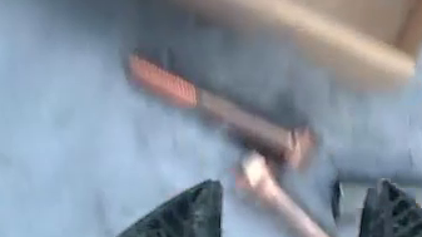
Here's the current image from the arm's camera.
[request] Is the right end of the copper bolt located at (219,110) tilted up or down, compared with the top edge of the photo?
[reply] Down
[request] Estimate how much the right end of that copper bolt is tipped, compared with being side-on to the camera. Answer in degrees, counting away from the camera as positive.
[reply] -6
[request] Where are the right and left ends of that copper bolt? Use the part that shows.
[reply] (309,156) and (127,63)
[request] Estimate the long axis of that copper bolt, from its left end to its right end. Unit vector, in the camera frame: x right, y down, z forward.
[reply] (0.88, 0.45, -0.11)
